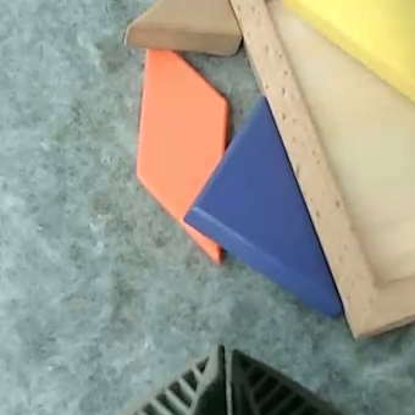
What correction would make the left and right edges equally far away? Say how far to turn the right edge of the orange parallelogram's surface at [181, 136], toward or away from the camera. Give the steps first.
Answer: Normal (right, down, forward): (-0.15, -0.33, -0.93)
Result: Turn it away from the camera by 12°.
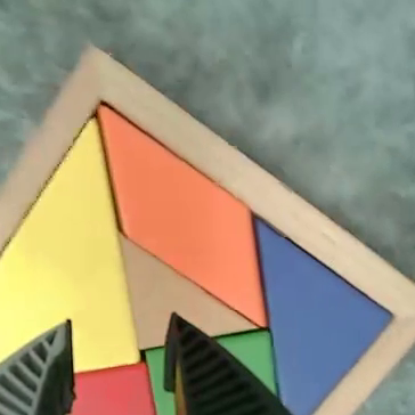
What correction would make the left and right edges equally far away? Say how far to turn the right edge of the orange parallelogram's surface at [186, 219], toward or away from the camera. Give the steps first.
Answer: Normal (right, down, forward): (0.18, 0.14, -0.97)
Result: Turn it toward the camera by 8°.
